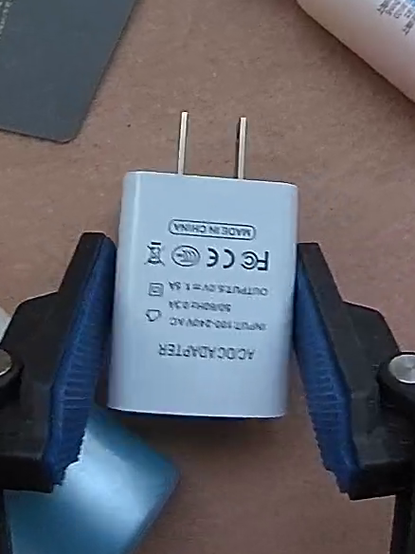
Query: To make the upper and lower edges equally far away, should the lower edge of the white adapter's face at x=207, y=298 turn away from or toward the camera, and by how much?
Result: Turn it away from the camera by 1°
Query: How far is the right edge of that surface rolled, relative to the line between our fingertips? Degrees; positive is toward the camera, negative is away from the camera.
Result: -4
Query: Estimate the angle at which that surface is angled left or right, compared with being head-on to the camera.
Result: Right by 5°
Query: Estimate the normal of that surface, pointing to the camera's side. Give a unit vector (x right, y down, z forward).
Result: (0.09, -0.06, -0.99)
